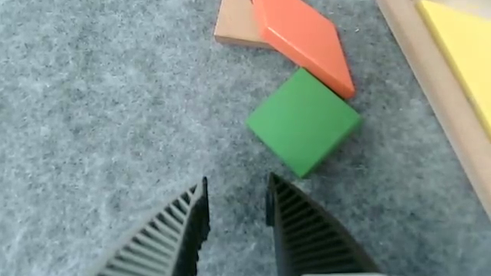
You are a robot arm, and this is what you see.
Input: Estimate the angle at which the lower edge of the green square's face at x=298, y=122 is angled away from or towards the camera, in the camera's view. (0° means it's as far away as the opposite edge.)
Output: Towards by 12 degrees
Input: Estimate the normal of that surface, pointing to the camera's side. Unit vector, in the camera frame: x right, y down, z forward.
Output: (-0.09, -0.17, -0.98)
